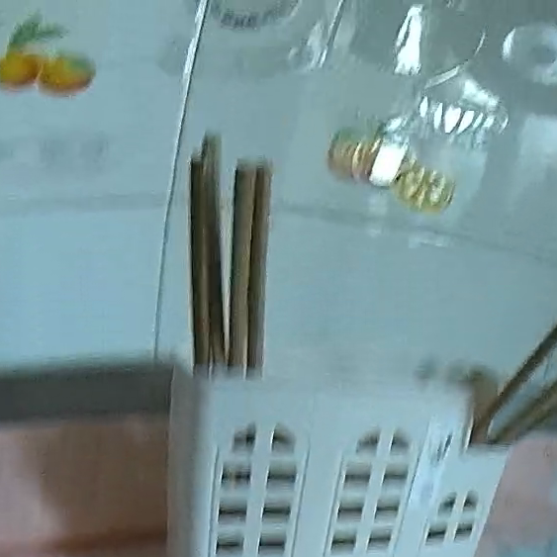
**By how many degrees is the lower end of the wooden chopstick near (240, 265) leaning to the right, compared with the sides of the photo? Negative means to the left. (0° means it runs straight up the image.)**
-2

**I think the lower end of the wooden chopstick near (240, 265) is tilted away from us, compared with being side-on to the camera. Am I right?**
yes

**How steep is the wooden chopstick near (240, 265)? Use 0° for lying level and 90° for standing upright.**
67°

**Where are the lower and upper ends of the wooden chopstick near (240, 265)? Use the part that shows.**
(238, 369) and (246, 162)

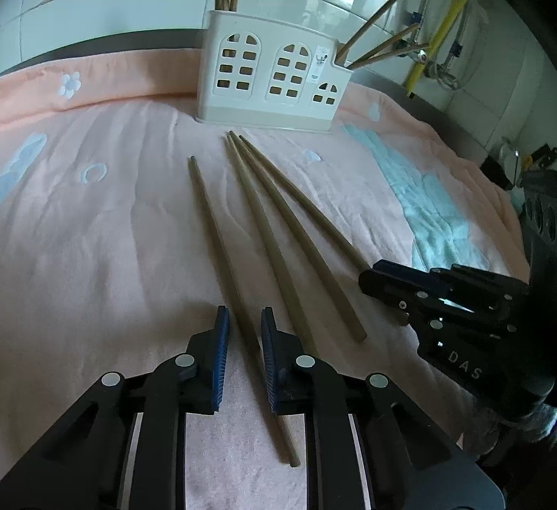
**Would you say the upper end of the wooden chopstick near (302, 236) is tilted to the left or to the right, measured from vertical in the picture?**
left

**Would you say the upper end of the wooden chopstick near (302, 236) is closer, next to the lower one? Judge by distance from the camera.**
no

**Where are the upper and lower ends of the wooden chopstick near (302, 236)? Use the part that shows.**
(233, 136) and (362, 341)

